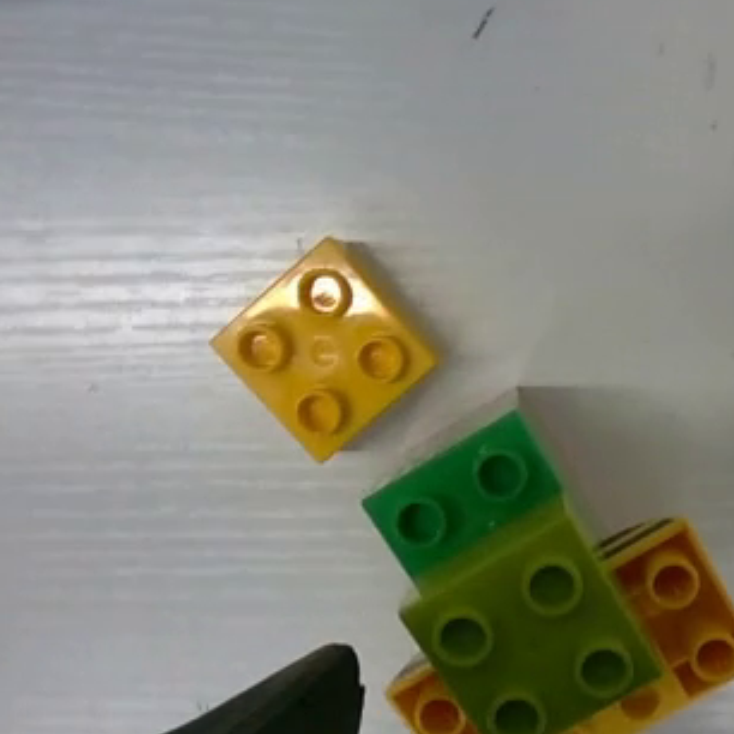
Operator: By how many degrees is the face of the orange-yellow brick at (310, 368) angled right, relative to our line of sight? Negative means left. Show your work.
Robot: Normal (right, down, forward): [-0.18, 0.09, -0.98]
Result: -14
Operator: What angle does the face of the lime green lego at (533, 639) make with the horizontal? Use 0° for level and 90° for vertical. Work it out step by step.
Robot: Normal (right, down, forward): [-0.16, 0.02, -0.99]
Up: [-0.16, 0.07, -0.98]
Result: 3 deg
